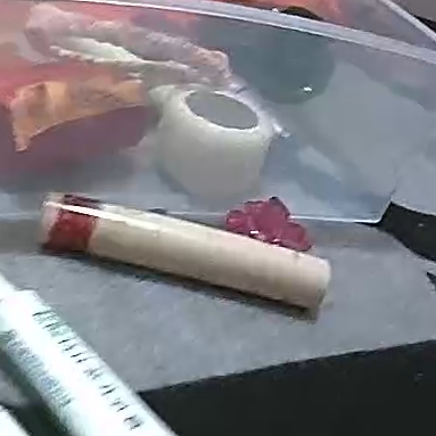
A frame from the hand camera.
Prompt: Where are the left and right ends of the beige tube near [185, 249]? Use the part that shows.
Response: [41, 214] and [327, 289]

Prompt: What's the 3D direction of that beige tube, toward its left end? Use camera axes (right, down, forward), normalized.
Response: [-0.96, -0.25, -0.14]

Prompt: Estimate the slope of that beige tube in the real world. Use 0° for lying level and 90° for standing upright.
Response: 1°.

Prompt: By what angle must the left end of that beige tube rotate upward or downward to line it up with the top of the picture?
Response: Turn it down by 15°.

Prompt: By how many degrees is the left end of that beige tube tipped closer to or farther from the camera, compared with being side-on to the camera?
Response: Closer by 6°.

